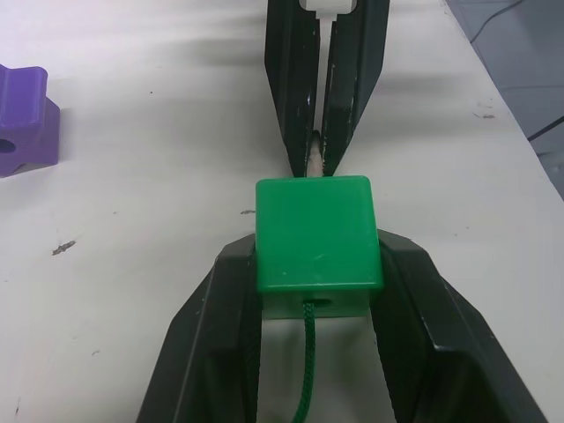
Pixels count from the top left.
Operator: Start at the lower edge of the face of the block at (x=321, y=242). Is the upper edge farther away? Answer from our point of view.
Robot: Yes.
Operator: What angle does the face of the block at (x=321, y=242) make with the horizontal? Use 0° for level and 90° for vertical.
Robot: 4°.
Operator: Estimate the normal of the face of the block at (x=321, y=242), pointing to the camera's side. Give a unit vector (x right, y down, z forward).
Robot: [-0.07, -0.44, -0.89]
